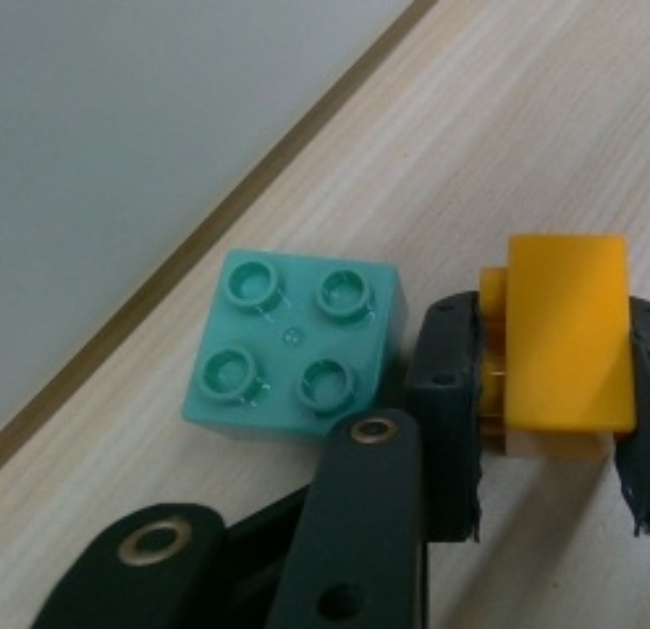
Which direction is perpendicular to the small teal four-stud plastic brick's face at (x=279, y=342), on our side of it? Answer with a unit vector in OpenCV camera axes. x=-0.21, y=-0.37, z=-0.91
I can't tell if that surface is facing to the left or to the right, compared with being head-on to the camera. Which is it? To the left
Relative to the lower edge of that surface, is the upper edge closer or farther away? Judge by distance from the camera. Farther away
